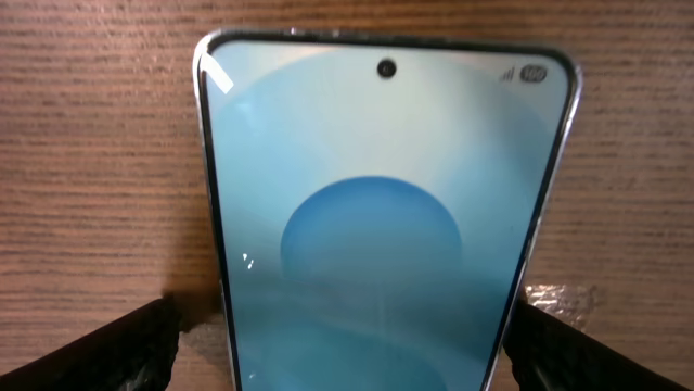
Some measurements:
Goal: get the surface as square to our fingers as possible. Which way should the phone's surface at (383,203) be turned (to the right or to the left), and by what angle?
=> Turn it 1 degree left.
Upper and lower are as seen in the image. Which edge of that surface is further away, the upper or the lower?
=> Lower.
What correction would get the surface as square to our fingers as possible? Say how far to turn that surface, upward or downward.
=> Turn it 5 degrees down.
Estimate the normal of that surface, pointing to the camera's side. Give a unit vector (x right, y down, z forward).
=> x=0.01, y=0.36, z=-0.93
